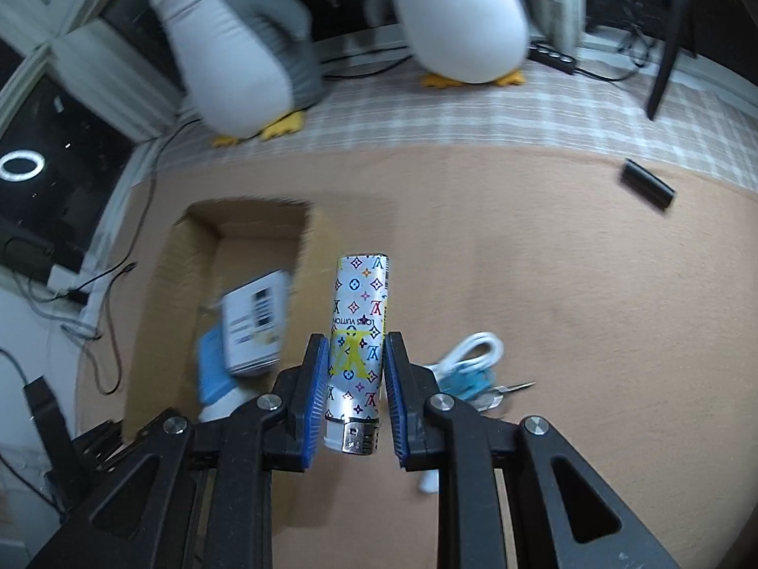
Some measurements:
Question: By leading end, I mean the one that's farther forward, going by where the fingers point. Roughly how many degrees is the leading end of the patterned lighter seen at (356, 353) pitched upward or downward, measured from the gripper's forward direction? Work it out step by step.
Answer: Ends: upper (363, 253); lower (348, 453)
Axis, lower to upper (right, down, forward): (0.05, -0.97, 0.25)
Fingers: (-0.08, -0.32, 0.94)
Result: 57 degrees up.

